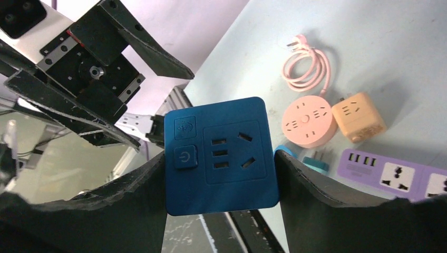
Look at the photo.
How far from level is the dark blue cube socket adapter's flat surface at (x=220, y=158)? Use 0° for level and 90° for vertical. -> 34 deg.
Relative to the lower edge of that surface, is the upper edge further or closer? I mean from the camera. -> Further.
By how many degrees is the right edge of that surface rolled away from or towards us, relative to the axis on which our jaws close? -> Towards by 7 deg.
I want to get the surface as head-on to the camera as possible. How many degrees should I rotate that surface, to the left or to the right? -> Turn it right by 10 deg.
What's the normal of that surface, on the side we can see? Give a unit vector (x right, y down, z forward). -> [-0.15, -0.34, -0.93]
